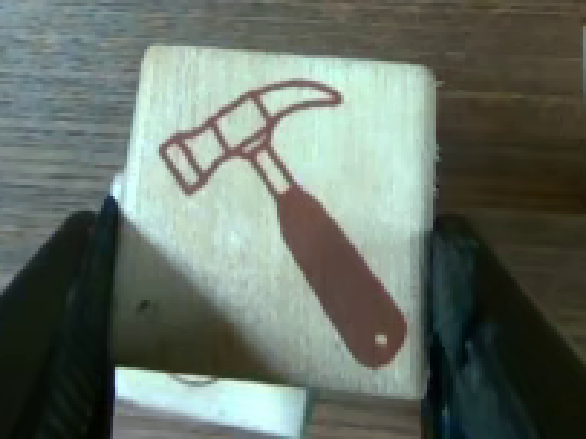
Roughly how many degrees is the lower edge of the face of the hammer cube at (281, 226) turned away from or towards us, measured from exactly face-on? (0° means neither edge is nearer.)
Towards us by 4 deg
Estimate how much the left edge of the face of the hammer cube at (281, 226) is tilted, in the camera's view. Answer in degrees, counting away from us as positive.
2
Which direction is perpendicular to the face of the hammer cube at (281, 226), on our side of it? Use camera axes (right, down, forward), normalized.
[-0.02, -0.08, -1.00]
